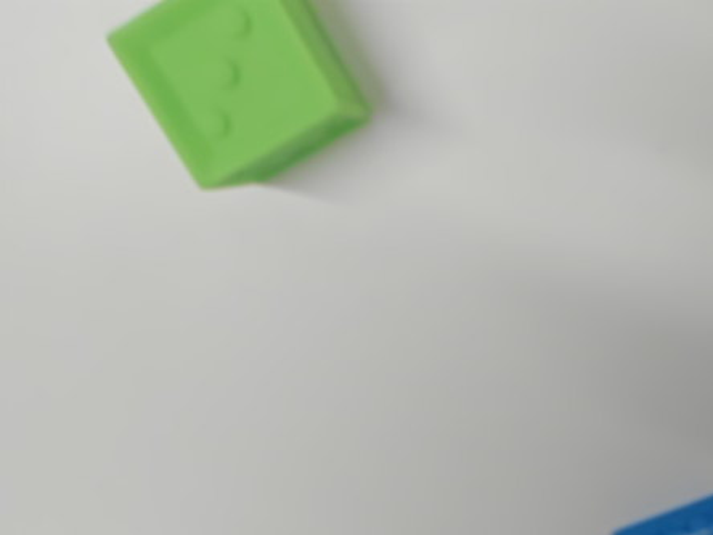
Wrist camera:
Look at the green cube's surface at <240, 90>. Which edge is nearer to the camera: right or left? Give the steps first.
Normal (right, down, forward): x=-0.21, y=0.13, z=-0.97
Result: the right edge
